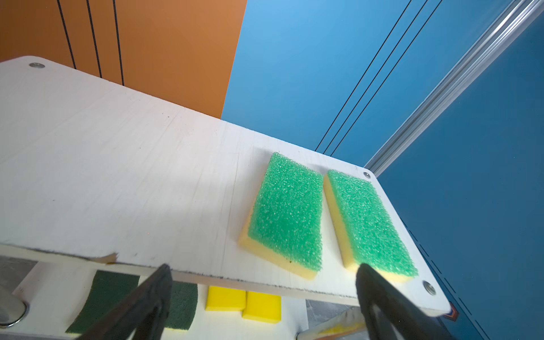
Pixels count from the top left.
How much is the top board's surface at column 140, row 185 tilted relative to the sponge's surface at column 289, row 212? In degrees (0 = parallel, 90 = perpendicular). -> 2 degrees.
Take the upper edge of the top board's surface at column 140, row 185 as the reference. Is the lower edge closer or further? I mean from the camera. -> Closer.
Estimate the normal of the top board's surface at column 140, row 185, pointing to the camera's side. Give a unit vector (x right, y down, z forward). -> [0.37, -0.70, -0.61]
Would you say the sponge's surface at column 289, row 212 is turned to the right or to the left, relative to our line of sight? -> Right.
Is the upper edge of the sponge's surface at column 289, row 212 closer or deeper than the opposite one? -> Deeper.
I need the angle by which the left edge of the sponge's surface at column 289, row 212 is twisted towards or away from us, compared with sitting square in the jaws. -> 20 degrees towards.
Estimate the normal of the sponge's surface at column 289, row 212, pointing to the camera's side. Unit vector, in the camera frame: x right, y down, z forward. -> [0.36, -0.68, -0.63]
